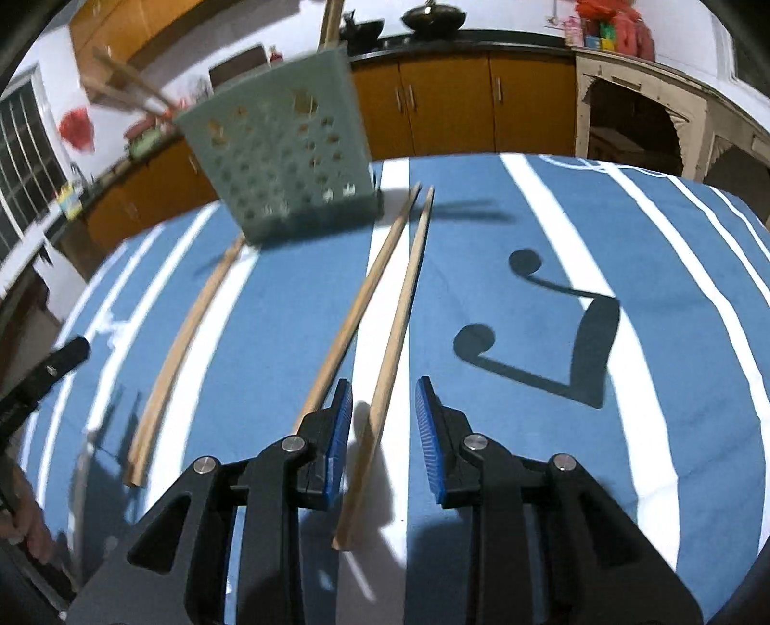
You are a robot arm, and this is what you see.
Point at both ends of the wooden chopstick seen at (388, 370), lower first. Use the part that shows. (340, 550) and (432, 186)
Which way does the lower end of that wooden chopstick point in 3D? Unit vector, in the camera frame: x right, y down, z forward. (-0.22, 0.78, -0.59)
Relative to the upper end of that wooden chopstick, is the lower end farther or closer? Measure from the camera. closer
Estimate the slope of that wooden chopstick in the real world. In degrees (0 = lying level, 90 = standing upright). 0°
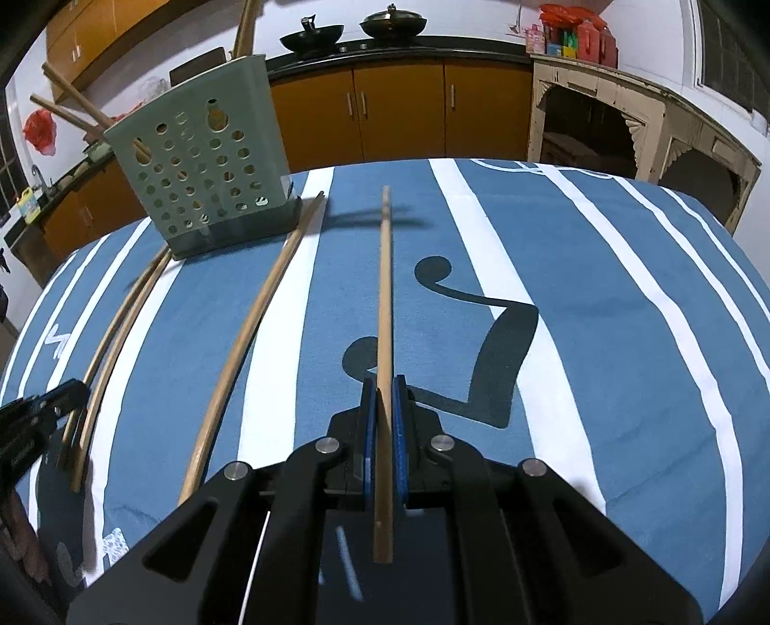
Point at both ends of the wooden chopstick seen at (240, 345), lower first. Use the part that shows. (185, 507) and (323, 192)
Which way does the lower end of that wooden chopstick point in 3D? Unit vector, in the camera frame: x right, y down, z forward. (-0.13, 0.76, -0.63)
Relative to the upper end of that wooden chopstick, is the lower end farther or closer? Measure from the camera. closer
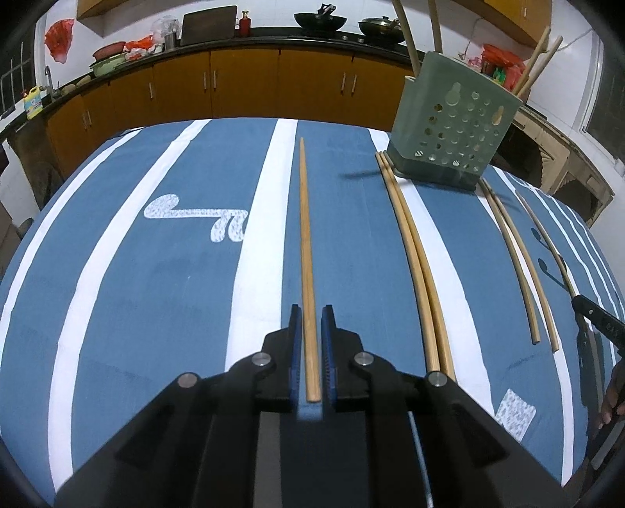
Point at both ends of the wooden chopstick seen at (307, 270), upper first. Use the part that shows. (302, 137) and (313, 402)
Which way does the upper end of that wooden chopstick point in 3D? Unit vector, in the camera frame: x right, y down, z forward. (-0.05, -0.77, 0.64)
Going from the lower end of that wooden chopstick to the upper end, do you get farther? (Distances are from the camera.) yes
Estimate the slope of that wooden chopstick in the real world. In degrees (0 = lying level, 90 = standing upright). 2°
